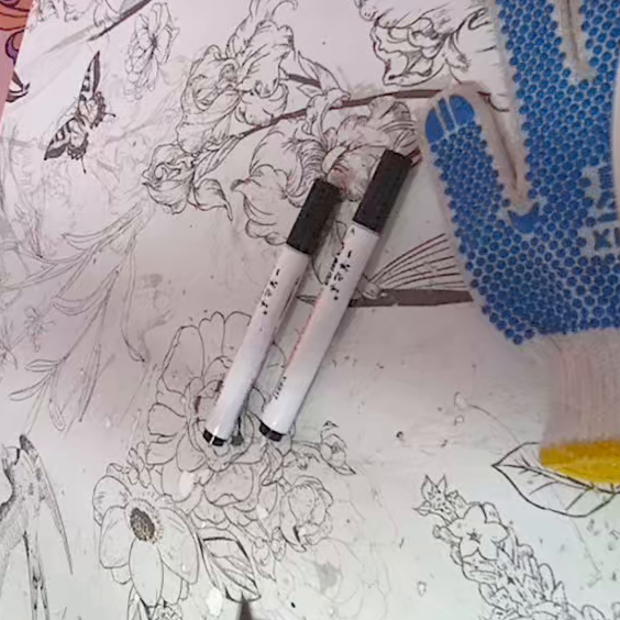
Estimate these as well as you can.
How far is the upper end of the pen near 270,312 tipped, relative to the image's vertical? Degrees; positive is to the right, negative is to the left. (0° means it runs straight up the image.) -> 24
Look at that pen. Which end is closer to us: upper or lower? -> Upper
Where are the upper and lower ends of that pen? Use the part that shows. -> 329,181 and 210,443
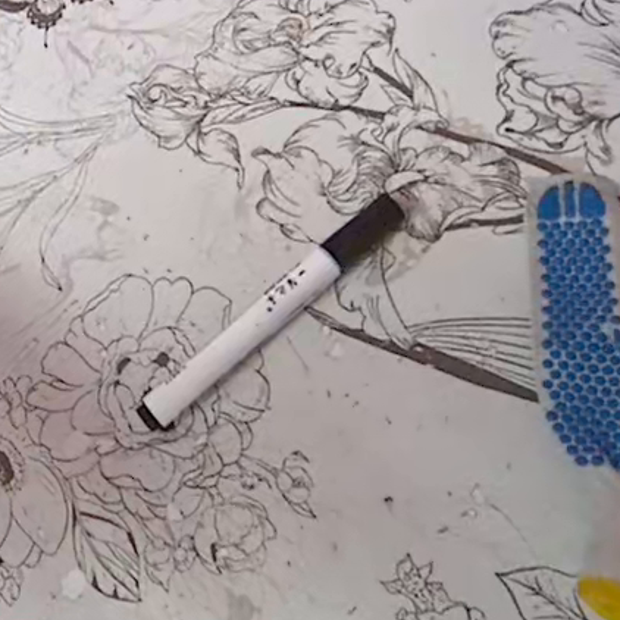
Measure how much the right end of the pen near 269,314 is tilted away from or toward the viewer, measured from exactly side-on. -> 4° away
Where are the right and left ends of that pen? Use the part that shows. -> 400,198 and 144,424
